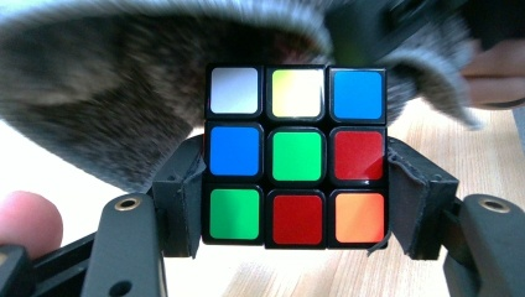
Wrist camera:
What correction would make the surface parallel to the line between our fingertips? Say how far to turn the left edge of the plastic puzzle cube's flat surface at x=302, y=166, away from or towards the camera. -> Turn it towards the camera by 1°
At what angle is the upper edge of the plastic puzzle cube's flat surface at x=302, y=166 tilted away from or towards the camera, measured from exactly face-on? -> Towards the camera by 3°
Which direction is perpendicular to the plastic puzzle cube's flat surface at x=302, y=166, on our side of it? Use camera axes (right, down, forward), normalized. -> [-0.02, -0.01, -1.00]
